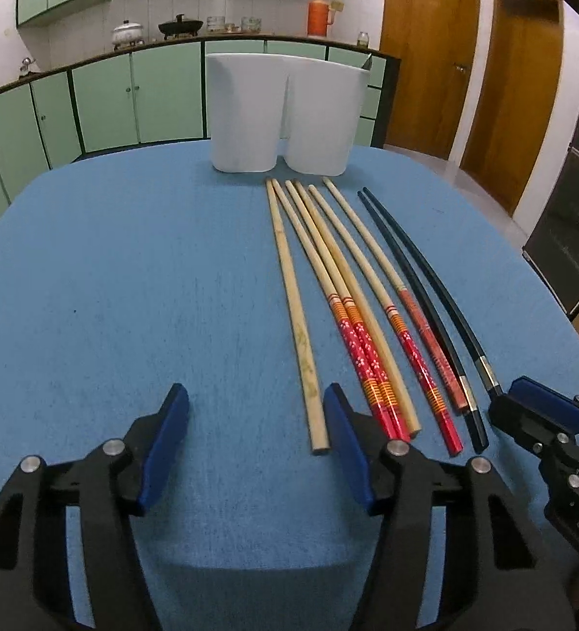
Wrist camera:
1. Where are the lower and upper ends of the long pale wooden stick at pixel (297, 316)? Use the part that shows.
(321, 453) and (267, 180)
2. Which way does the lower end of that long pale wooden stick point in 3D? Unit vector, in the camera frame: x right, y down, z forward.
[0.14, 0.77, -0.62]
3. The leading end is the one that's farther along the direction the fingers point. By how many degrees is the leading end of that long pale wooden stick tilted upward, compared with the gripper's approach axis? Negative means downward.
35
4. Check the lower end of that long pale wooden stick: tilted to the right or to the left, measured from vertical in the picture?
to the right
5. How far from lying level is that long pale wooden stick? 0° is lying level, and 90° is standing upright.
0°
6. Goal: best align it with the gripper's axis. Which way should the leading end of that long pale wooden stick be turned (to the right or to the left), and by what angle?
turn it to the right by 4°
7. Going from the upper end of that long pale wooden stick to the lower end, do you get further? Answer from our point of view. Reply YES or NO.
NO
